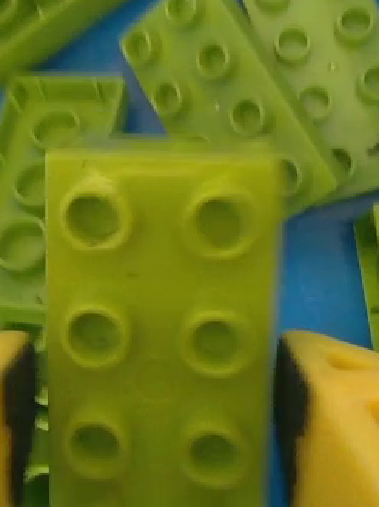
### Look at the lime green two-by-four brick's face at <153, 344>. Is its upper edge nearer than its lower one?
Yes

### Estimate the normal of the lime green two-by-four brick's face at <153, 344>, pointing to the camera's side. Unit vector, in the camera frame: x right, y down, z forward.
(0.02, 0.33, -0.94)

